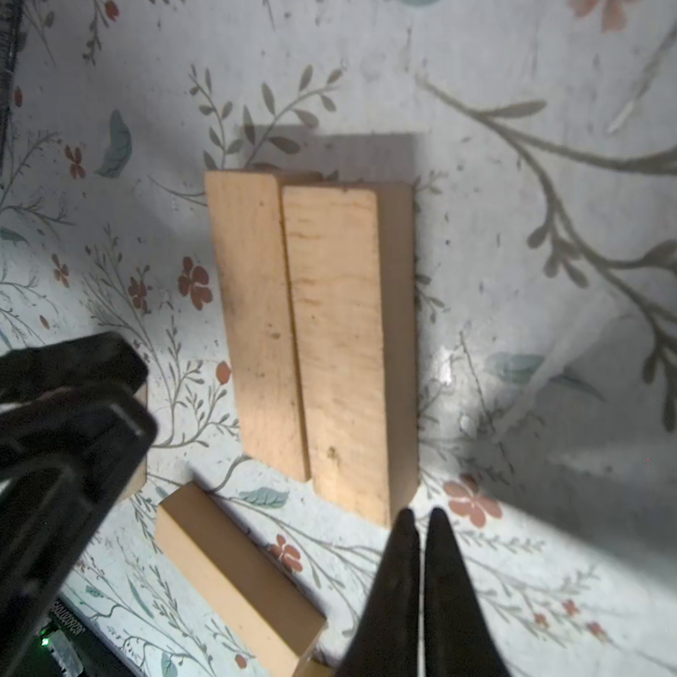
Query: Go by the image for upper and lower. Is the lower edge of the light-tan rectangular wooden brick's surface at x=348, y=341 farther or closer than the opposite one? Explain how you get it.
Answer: Normal (right, down, forward): (-0.61, 0.36, -0.71)
Result: Farther.
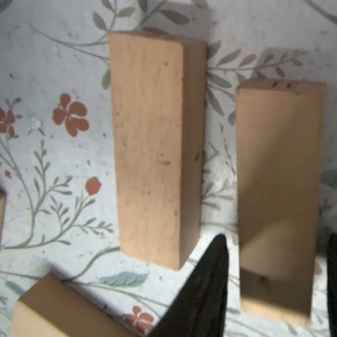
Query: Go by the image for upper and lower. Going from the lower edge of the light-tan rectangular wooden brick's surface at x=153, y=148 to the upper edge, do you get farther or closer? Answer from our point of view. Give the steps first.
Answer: Normal (right, down, forward): (-0.54, 0.44, -0.72)
Result: Closer.
